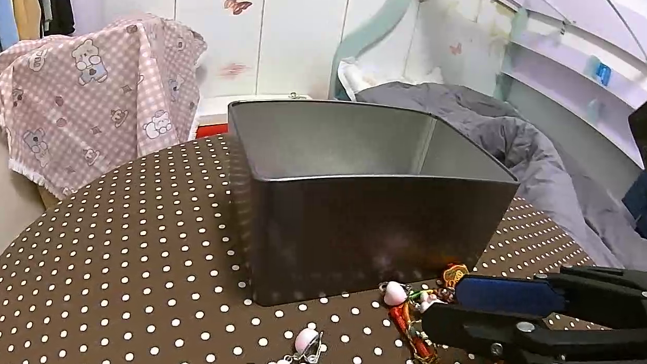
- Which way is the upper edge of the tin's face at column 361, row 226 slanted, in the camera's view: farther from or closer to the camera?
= Closer to the camera.
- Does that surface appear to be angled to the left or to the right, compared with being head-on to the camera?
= To the right.
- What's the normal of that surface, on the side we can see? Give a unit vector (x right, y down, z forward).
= x=0.33, y=0.51, z=-0.80
